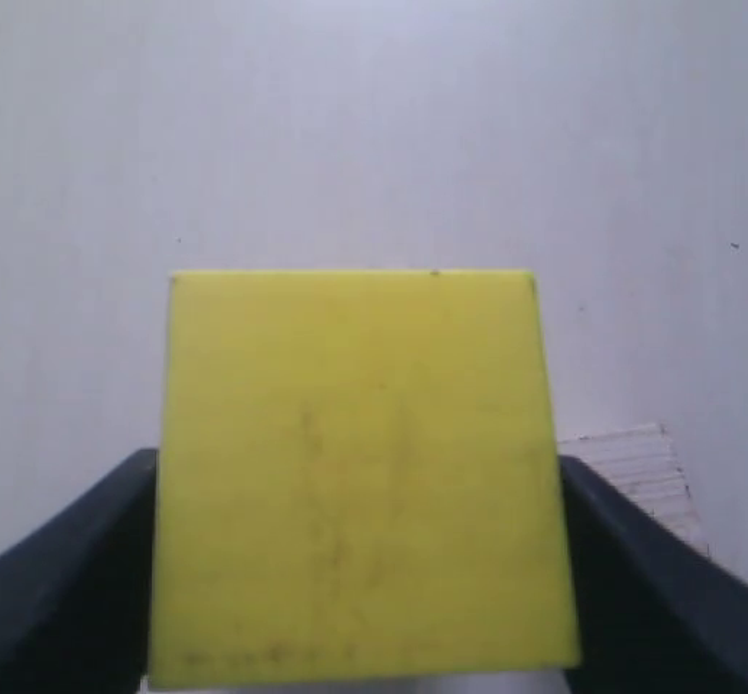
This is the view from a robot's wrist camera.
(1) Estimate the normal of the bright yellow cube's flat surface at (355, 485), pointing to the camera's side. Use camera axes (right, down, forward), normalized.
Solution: (0.13, -0.24, -0.96)
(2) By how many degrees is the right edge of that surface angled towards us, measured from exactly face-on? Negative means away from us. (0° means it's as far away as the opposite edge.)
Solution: -6
